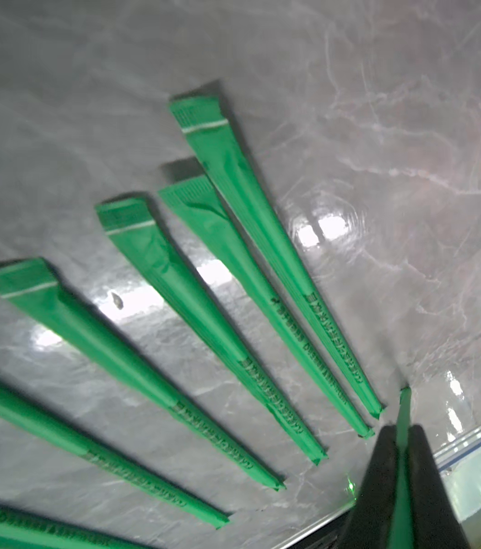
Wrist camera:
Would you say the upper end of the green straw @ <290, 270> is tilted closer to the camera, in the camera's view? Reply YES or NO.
YES
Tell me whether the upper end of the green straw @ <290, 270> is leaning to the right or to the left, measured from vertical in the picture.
Left
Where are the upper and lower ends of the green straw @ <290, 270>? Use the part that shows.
<185, 96> and <379, 416>
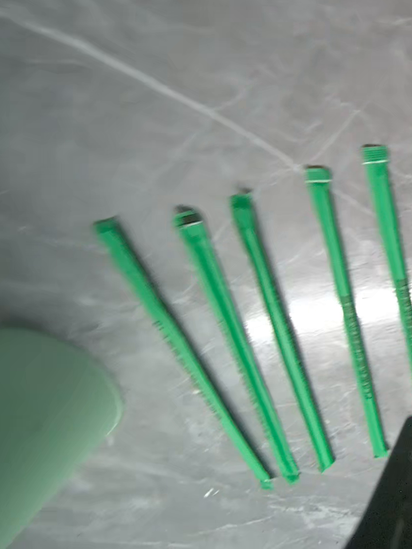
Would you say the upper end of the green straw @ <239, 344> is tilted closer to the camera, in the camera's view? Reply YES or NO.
YES
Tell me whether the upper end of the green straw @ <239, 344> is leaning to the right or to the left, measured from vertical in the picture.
Left
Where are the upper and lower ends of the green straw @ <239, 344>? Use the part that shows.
<183, 208> and <295, 480>
